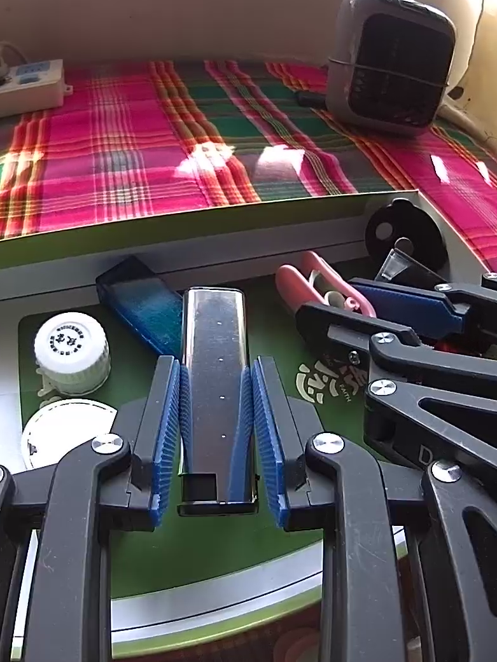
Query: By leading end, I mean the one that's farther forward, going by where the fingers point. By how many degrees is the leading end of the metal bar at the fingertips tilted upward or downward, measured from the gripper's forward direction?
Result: upward by 27 degrees
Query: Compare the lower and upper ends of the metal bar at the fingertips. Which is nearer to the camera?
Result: the lower end
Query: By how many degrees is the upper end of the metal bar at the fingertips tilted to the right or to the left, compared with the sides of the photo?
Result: to the left by 2 degrees
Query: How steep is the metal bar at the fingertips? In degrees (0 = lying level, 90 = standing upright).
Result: 4 degrees
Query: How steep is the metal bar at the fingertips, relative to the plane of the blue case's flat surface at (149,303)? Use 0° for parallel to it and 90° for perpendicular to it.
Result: 7 degrees
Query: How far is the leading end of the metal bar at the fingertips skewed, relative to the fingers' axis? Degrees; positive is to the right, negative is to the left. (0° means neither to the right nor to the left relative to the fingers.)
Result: -1
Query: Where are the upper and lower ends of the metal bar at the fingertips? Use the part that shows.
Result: (211,286) and (218,514)
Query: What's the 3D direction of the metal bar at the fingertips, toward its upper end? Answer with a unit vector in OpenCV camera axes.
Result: (-0.08, -0.79, 0.61)
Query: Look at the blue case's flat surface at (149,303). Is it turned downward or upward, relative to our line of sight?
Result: upward
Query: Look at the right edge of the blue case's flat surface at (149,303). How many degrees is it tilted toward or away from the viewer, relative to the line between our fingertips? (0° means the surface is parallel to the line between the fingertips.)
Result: away from the viewer by 4 degrees
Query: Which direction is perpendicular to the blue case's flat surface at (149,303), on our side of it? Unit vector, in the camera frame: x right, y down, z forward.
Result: (0.16, -0.52, -0.84)
